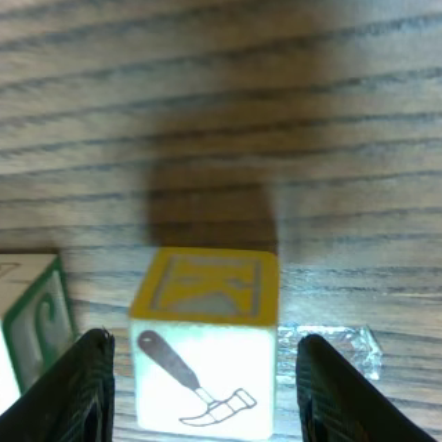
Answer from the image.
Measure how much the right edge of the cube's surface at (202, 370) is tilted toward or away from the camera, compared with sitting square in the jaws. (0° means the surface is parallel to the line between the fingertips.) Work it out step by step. Normal (right, down, forward): (-0.11, 0.35, -0.93)
Line between the fingertips: (1.00, 0.01, 0.00)
Result: Toward by 6 degrees.
